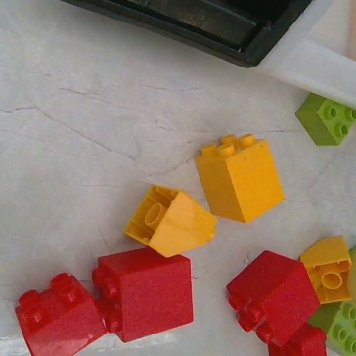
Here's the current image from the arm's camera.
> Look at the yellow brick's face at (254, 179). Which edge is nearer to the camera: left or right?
Left.
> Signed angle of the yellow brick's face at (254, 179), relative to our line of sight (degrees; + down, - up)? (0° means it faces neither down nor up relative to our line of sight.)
5
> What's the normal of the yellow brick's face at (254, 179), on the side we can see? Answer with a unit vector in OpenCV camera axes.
(0.50, 0.07, -0.87)
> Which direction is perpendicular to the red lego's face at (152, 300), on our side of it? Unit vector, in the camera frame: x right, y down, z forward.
(0.51, 0.08, -0.86)
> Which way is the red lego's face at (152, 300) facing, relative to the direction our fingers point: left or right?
Right.
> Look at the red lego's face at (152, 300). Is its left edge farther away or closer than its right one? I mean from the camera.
Closer.
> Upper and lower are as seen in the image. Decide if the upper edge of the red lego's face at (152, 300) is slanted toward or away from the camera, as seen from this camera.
Toward.
